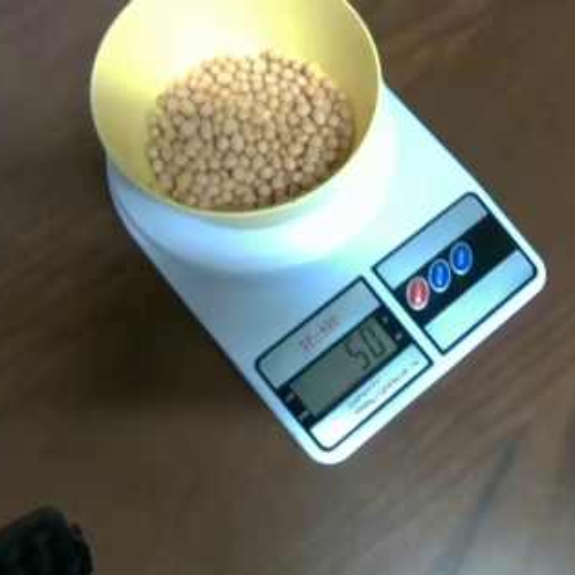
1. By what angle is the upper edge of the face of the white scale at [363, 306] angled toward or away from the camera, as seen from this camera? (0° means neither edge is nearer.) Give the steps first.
Normal (right, down, forward): [0.00, -0.23, -0.97]
Result: 12 deg away from the camera
